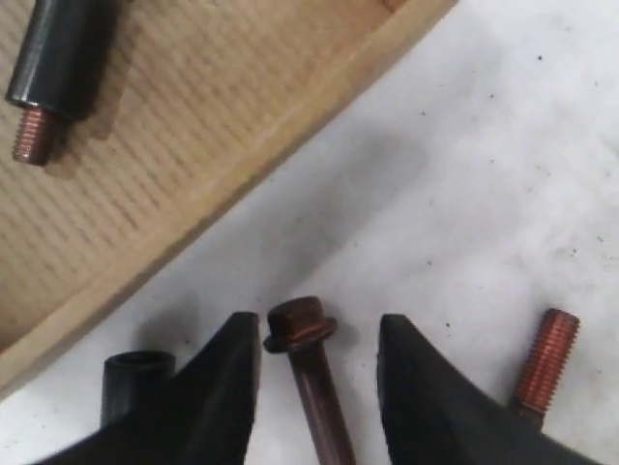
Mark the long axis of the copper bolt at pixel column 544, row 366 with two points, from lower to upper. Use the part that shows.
column 523, row 421 and column 565, row 313
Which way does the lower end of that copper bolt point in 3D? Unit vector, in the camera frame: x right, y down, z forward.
[-0.44, 0.89, -0.11]
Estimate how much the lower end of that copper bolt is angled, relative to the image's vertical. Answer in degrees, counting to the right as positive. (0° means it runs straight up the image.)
-21
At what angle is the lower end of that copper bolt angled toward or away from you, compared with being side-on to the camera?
toward by 4°
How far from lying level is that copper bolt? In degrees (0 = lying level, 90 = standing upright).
5°
